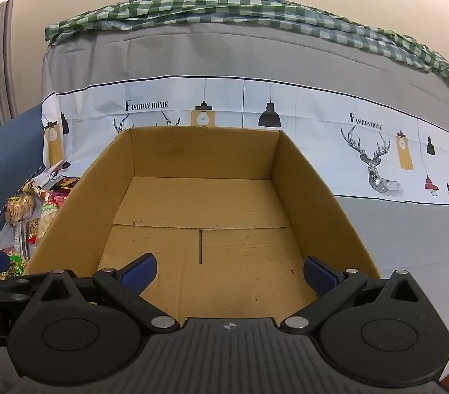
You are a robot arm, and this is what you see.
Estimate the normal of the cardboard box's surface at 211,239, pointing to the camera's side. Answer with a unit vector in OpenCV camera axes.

[0.04, -0.79, -0.61]

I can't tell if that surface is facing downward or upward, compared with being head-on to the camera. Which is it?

Upward

